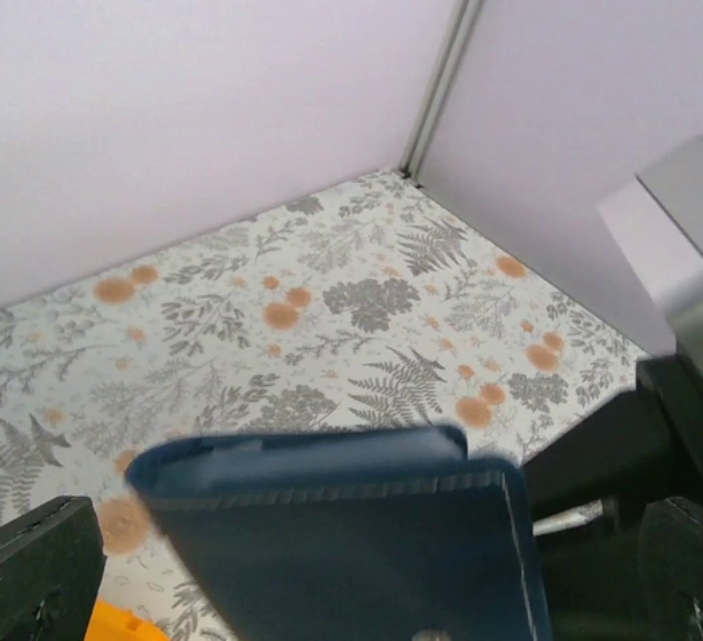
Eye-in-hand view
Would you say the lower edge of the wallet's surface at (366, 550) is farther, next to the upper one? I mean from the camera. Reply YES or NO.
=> YES
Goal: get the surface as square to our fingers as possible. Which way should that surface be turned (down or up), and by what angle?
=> Turn it up by 6 deg.
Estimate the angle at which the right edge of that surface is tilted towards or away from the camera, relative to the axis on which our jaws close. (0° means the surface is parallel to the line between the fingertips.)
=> Towards by 3 deg.
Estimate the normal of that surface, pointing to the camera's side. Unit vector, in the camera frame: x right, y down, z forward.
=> x=-0.07, y=0.52, z=-0.85
